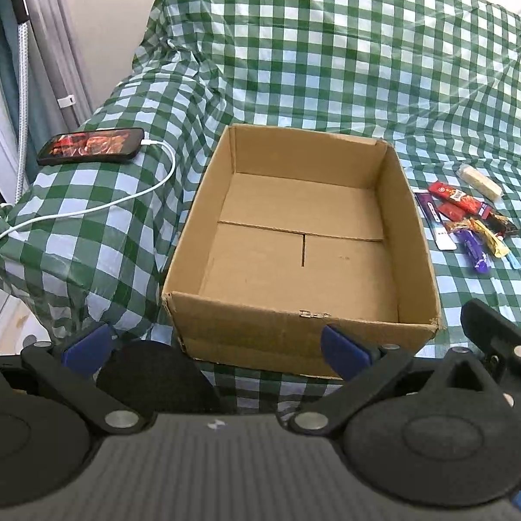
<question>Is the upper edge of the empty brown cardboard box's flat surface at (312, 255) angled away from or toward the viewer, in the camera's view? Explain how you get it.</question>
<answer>Normal (right, down, forward): x=0.02, y=-0.63, z=-0.78
Result: Away from the viewer.</answer>
